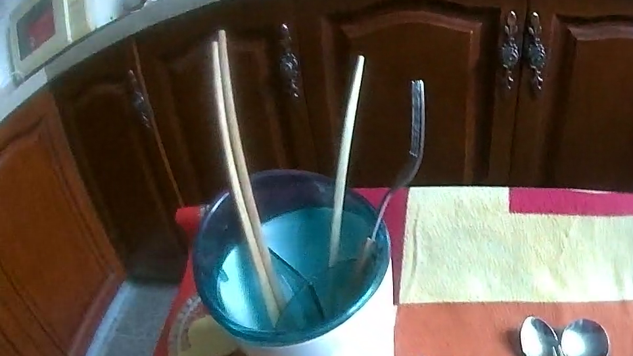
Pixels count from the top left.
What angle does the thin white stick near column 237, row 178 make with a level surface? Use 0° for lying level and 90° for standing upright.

61 degrees.

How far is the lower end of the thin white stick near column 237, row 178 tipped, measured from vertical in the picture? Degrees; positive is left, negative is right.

-12

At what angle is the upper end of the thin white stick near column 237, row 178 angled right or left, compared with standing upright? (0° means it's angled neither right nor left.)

Right by 7 degrees.

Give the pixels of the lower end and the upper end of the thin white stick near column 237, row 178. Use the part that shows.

column 280, row 320 and column 217, row 32

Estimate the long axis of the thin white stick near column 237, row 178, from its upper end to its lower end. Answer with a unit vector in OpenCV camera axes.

(0.25, 0.97, 0.01)

